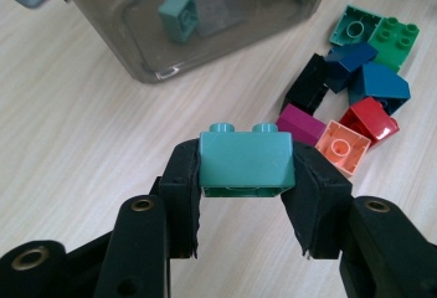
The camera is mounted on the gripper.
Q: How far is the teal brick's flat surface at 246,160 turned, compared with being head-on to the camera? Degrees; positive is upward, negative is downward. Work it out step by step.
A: Normal (right, down, forward): (-0.04, -0.23, -0.97)
Result: 11
